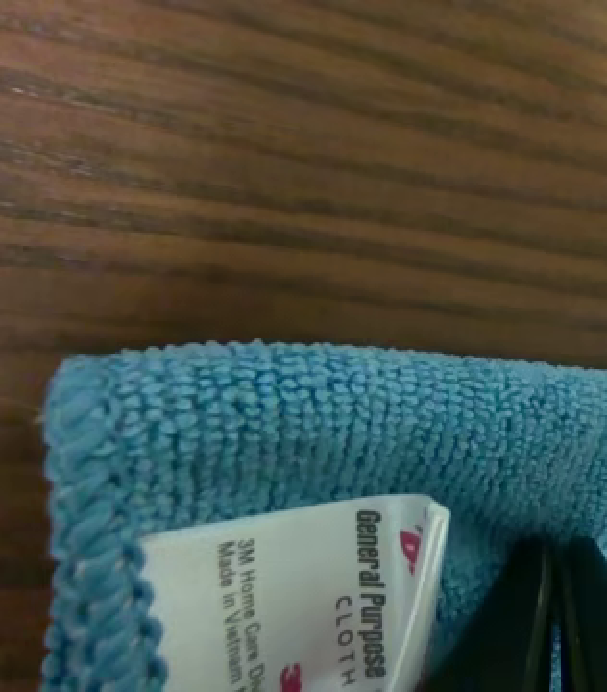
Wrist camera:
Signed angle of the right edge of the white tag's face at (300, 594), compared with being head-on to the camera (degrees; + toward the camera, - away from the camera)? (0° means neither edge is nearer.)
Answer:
-9
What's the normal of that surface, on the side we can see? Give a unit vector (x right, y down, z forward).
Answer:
[0.13, -0.04, -0.99]
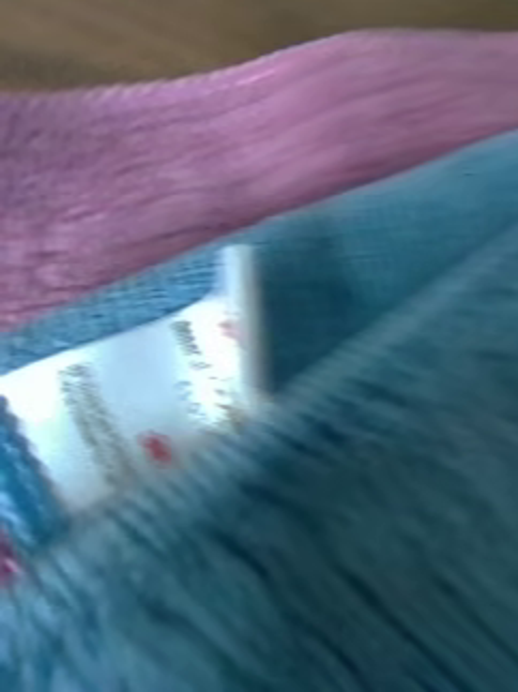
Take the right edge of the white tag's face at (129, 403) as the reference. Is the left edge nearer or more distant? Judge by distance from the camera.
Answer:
more distant
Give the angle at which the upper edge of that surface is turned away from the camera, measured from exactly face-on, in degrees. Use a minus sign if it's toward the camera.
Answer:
0
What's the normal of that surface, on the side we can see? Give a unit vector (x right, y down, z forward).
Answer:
[-0.20, -0.06, -0.98]
